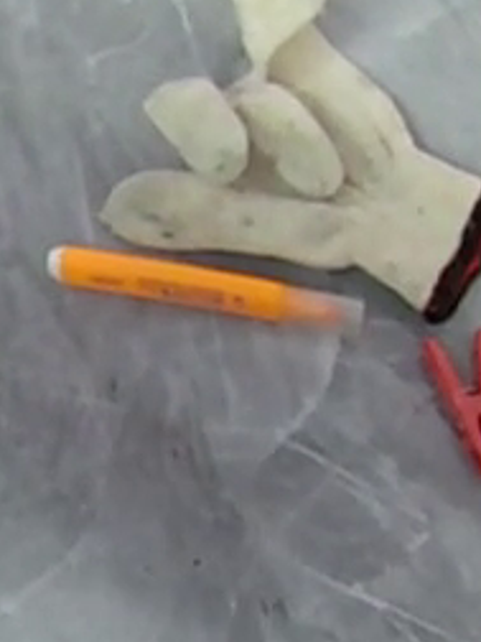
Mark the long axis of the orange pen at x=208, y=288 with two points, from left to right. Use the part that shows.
x=49, y=263 and x=362, y=319
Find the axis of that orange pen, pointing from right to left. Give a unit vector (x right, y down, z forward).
x=-0.98, y=-0.15, z=0.09
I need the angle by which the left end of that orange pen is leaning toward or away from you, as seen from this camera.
7 deg away.
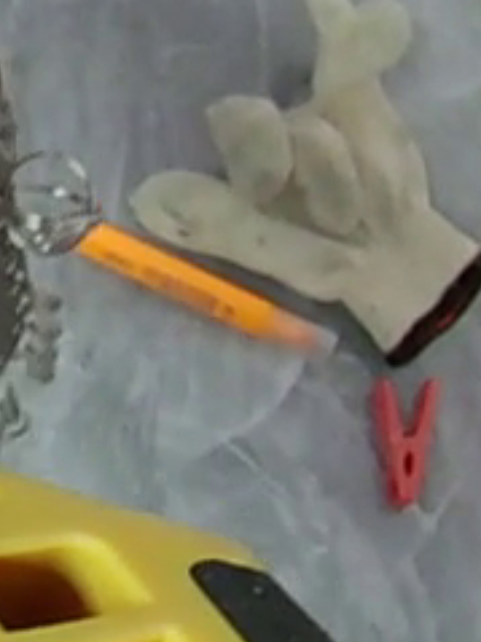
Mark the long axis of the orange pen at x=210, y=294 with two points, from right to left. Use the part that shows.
x=333, y=350 and x=84, y=235
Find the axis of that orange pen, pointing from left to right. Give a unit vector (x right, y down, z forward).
x=0.90, y=0.43, z=0.01
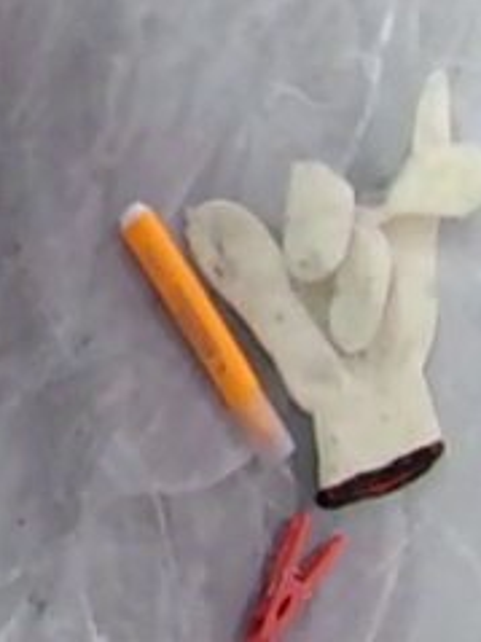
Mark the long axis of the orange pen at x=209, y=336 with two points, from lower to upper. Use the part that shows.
x=282, y=461 and x=128, y=209
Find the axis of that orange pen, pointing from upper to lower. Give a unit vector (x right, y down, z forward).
x=0.58, y=0.81, z=0.06
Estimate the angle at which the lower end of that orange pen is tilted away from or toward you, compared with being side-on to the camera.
3 deg away.
